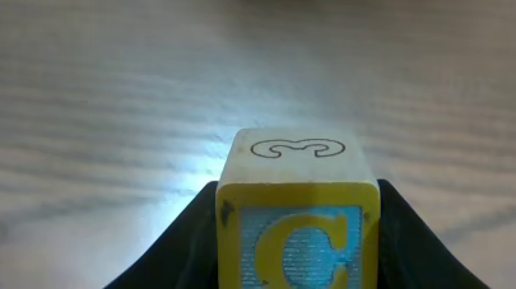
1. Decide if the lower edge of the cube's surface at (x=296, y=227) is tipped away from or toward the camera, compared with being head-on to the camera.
Away from the camera
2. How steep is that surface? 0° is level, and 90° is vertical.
5 degrees
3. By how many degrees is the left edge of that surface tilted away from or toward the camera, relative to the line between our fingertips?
0 degrees
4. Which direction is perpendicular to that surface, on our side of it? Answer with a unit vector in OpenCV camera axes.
x=-0.07, y=0.31, z=-0.95
